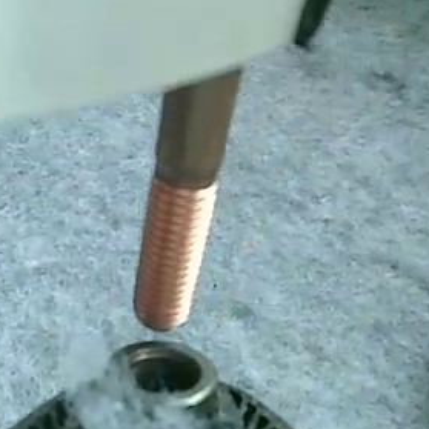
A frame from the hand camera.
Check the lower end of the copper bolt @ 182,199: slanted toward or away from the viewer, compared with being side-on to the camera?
away
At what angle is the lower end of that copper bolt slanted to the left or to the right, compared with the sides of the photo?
11 degrees left
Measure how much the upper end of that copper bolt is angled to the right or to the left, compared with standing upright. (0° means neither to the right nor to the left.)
11 degrees right
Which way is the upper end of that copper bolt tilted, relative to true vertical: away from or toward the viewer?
away
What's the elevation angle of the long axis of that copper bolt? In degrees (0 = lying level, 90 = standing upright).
74 degrees
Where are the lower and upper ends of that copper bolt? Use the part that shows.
157,330 and 208,63
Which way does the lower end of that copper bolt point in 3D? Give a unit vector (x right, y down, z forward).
x=-0.19, y=0.82, z=0.55
